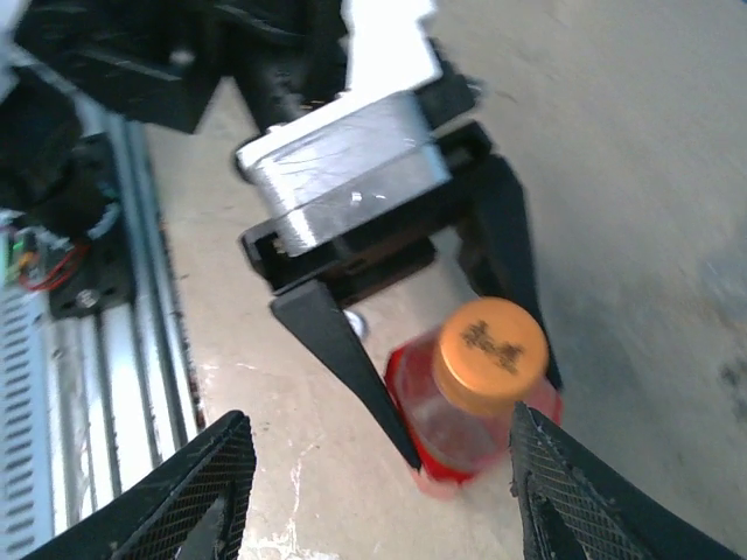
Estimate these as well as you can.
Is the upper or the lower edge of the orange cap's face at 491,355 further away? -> the upper edge
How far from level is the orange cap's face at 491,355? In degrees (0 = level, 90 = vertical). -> 4 degrees
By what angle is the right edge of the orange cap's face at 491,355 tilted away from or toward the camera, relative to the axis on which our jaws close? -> away from the camera by 1 degree
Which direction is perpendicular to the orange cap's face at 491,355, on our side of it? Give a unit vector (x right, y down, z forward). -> (0.00, -0.38, -0.92)
